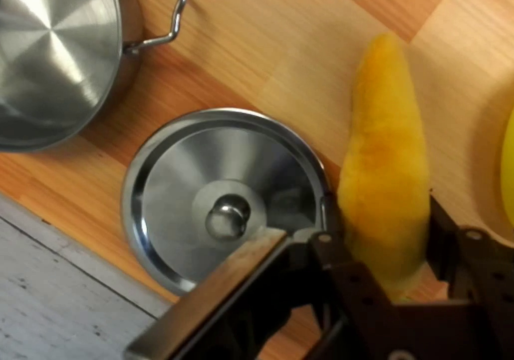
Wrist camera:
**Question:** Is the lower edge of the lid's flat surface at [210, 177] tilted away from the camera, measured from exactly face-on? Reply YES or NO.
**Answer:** YES

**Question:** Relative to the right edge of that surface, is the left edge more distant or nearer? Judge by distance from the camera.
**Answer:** More distant

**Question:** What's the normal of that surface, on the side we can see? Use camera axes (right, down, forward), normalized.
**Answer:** (-0.19, 0.25, -0.95)

